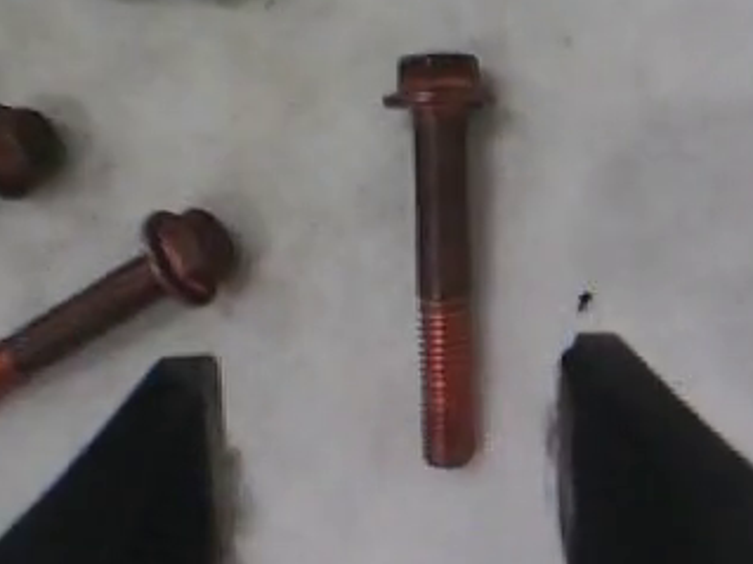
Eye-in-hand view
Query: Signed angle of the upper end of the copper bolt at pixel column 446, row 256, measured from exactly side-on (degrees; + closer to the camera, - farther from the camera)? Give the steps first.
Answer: Ends: upper column 440, row 54; lower column 453, row 468
Axis, lower to upper (right, down, forward): x=-0.03, y=-1.00, z=-0.08
Result: 3
